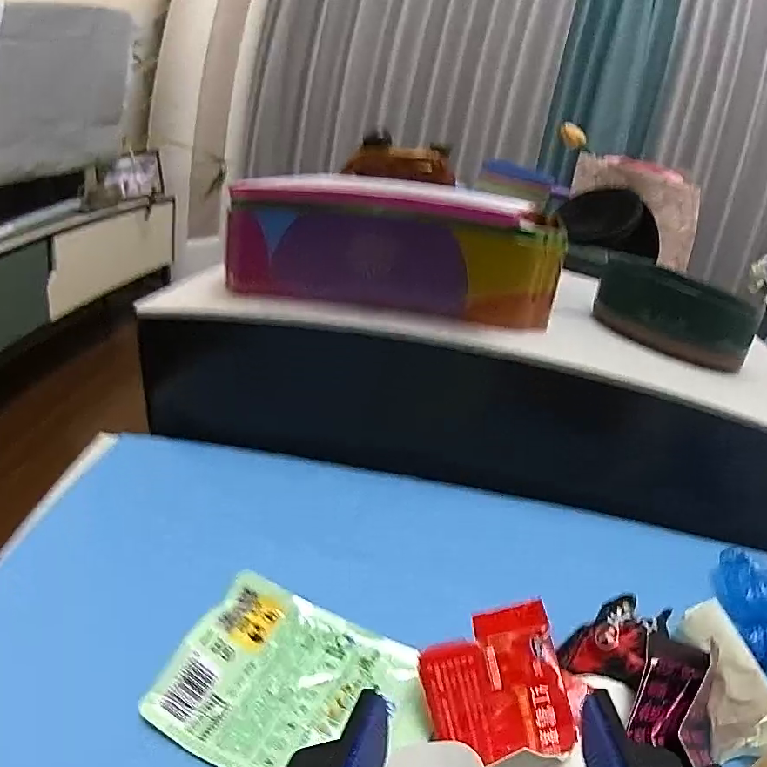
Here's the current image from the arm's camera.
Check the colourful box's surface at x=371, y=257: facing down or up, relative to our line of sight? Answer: Down.
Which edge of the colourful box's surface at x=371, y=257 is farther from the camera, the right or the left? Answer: Left.
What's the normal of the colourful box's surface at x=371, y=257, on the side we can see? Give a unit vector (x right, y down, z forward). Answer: [-0.27, 0.41, -0.87]
